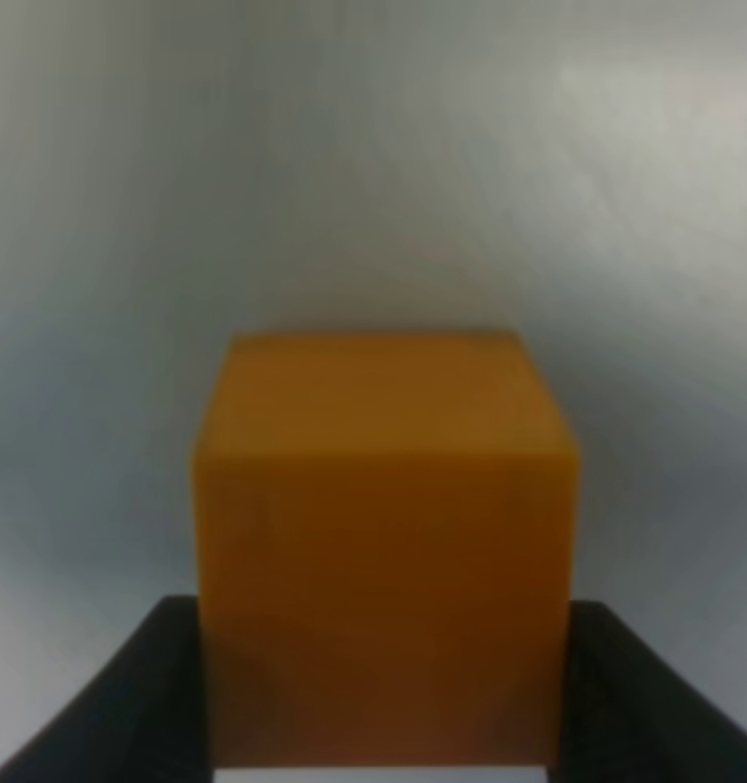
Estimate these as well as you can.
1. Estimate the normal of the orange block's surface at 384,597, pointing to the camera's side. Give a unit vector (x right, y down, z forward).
(0.05, 0.27, -0.96)
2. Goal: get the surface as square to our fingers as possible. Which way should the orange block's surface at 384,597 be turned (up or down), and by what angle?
Turn it down by 7 deg.
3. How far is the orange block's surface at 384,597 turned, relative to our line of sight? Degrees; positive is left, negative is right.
-4
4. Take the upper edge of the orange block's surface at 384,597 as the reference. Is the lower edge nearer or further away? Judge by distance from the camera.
Further away.
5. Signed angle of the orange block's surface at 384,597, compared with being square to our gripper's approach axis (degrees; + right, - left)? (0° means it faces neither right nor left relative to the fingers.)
2
